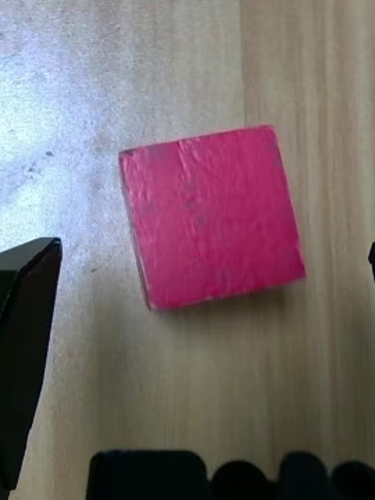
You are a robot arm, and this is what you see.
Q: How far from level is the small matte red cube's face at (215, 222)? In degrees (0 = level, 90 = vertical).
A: 1°
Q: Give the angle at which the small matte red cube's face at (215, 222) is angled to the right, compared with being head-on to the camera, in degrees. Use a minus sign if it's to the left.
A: 8
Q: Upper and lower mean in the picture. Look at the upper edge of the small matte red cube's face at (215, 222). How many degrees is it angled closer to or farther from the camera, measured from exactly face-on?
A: Farther by 7°
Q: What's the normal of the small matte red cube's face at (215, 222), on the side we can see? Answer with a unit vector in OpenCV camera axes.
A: x=0.09, y=-0.07, z=-0.99
